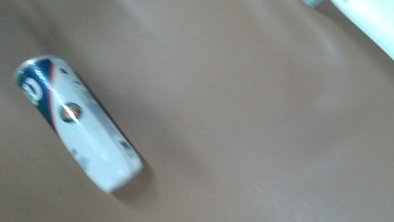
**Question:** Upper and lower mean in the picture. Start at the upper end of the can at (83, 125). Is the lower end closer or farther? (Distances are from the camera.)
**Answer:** Closer

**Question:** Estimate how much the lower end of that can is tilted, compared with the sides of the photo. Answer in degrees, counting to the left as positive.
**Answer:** -37

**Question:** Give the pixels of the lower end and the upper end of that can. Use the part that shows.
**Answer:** (126, 182) and (32, 58)

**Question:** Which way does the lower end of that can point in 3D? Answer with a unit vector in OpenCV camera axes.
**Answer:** [0.61, 0.79, -0.13]

